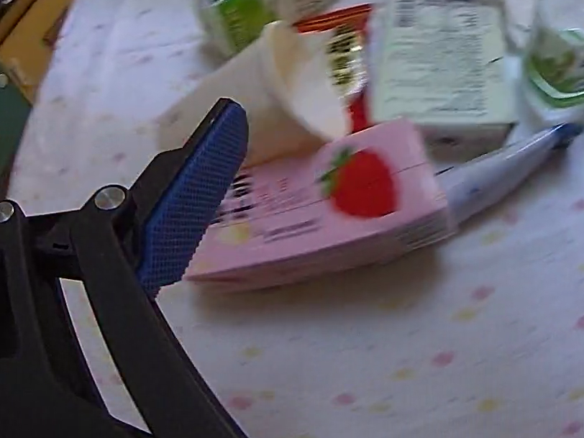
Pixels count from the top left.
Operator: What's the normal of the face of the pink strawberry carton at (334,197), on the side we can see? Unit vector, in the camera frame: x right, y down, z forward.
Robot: x=-0.44, y=-0.22, z=-0.87
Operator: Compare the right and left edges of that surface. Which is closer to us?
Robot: the right edge
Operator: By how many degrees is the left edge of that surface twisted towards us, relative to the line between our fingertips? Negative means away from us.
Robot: -13
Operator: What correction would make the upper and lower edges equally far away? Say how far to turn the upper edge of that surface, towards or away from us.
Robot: turn it 16 degrees towards us
